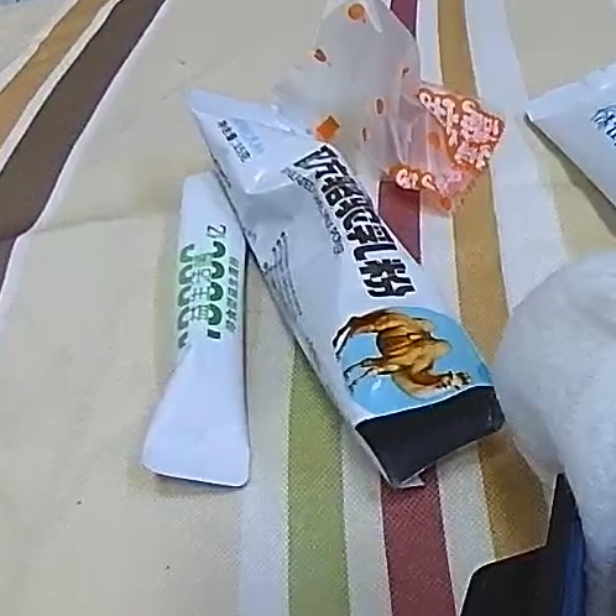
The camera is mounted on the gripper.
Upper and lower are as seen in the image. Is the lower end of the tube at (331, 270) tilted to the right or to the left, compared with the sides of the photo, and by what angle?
33 degrees to the right
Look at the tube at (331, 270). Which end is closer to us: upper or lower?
the lower end
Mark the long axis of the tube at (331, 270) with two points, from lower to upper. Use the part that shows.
(460, 455) and (213, 79)
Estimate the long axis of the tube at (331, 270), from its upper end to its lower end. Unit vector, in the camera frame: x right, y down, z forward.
[0.36, 0.59, -0.73]
